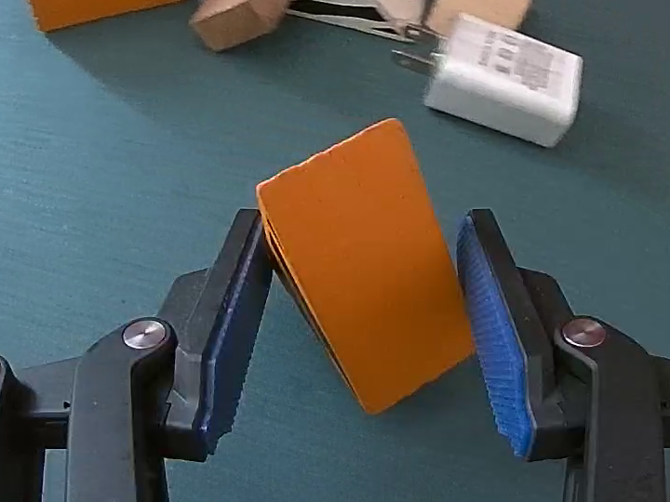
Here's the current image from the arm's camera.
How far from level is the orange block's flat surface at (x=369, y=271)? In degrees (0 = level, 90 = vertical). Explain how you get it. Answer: Normal (right, down, forward): (0.33, 0.33, -0.89)
Up: (0.07, -0.37, -0.93)
Result: 44°
